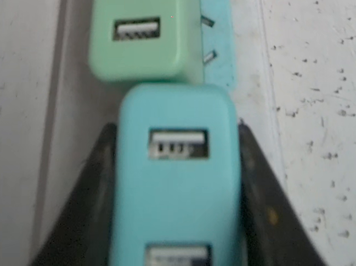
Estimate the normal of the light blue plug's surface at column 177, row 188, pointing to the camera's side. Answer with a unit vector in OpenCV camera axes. (-0.06, -0.02, -1.00)
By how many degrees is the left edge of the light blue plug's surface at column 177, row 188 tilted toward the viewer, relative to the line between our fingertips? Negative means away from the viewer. -4
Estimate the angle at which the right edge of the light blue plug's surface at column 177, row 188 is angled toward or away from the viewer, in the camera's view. toward the viewer by 4 degrees
